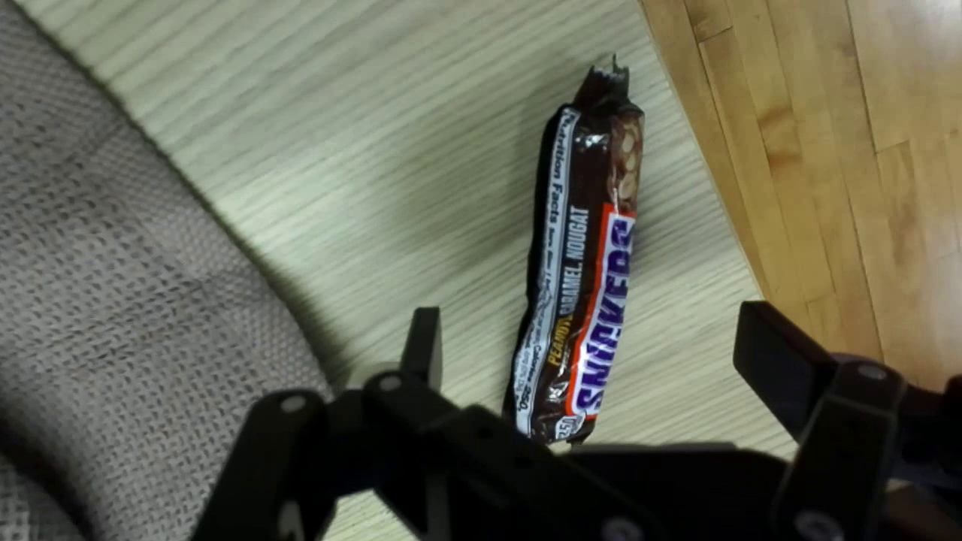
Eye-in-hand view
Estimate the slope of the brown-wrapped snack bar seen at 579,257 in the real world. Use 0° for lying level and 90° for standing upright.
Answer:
0 deg
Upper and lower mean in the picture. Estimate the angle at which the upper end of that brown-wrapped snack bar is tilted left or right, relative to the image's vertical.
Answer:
right by 8 deg
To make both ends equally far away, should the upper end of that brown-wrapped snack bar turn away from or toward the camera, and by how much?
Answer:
turn it away from the camera by 22 deg
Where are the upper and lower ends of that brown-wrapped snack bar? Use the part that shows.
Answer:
605,64 and 553,443
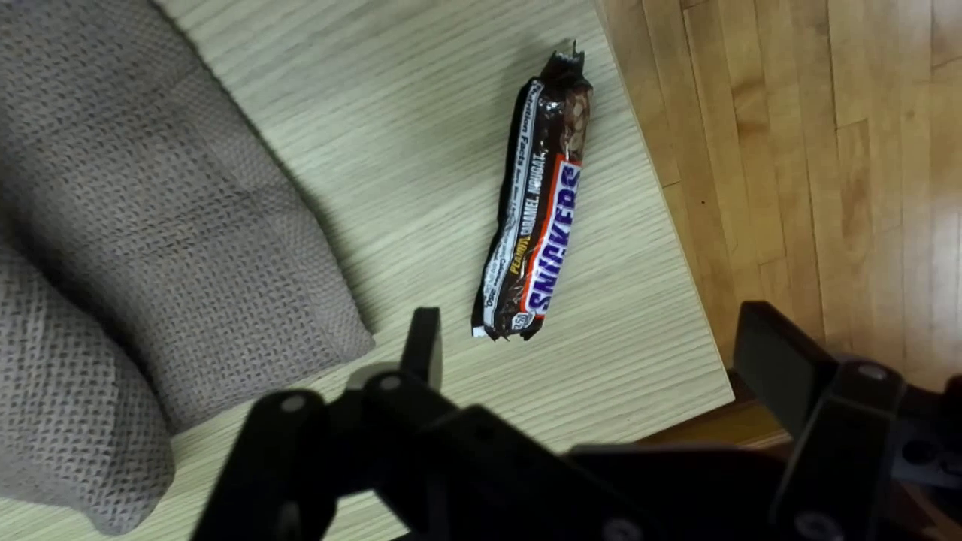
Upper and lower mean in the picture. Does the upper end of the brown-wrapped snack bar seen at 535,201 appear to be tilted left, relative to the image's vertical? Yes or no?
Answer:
no
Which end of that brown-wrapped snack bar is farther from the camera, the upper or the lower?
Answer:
lower
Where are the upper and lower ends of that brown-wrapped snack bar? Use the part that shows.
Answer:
569,49 and 504,342
